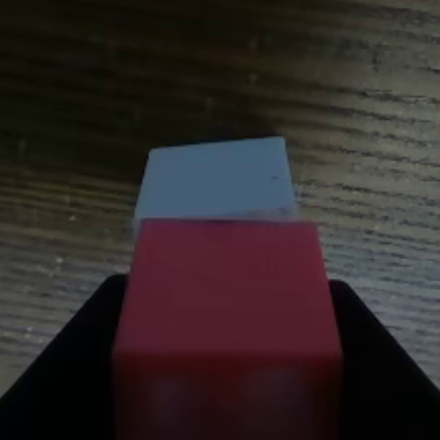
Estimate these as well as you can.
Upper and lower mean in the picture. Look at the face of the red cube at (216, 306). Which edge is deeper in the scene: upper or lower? Upper
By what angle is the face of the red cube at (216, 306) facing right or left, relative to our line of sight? 2 degrees left
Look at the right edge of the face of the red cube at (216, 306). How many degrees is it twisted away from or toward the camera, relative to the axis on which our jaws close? 0 degrees
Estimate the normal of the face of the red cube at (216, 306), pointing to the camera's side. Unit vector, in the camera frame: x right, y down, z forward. (-0.02, -0.78, -0.63)
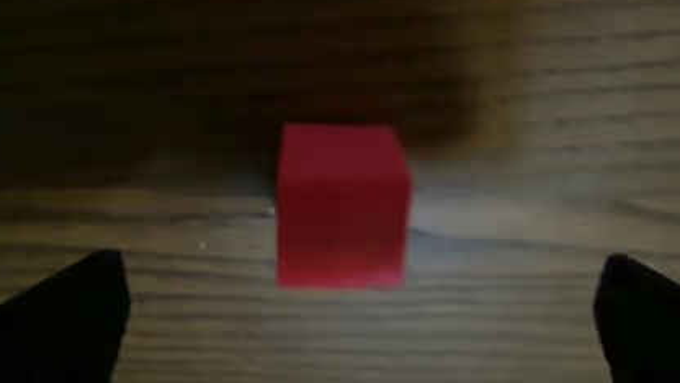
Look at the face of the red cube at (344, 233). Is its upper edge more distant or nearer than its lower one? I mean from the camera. Nearer
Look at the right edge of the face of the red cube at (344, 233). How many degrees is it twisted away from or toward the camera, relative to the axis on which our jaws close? 11 degrees away
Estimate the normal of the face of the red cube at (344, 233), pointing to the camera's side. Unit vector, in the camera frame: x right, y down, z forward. (0.09, 0.42, -0.90)
